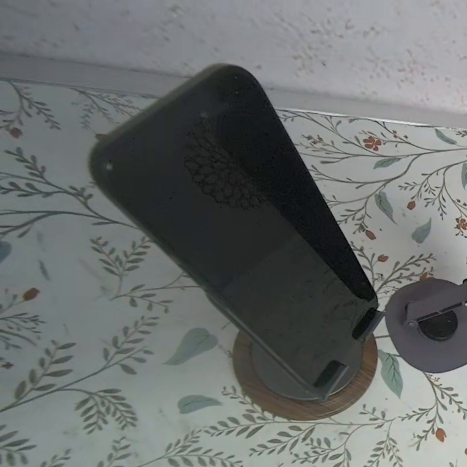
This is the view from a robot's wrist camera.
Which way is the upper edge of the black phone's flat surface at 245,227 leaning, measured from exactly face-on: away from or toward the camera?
Toward
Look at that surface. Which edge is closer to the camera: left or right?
Left
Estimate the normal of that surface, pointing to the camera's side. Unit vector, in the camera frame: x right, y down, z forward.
(0.60, 0.18, -0.78)
